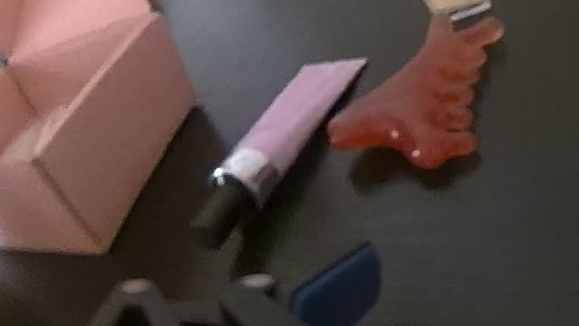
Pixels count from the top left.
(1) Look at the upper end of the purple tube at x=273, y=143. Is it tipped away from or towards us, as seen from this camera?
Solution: Away.
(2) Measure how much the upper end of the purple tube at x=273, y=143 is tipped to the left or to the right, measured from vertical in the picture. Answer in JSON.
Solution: {"direction": "right", "degrees": 37}
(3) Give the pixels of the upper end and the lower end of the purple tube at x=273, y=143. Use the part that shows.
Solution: x=351, y=48 and x=202, y=243
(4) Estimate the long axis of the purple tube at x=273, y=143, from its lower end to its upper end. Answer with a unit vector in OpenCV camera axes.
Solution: (0.44, -0.60, 0.67)
